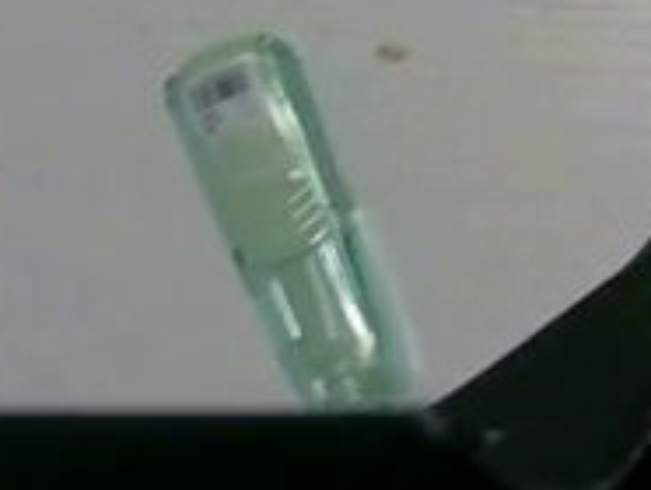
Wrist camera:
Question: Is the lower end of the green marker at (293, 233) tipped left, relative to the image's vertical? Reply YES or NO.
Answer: NO

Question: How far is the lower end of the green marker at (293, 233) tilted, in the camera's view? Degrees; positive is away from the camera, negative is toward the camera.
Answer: -3

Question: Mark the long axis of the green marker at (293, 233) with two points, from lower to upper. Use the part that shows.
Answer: (371, 421) and (214, 45)

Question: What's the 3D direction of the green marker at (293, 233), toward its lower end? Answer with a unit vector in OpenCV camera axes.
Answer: (0.39, 0.92, -0.03)

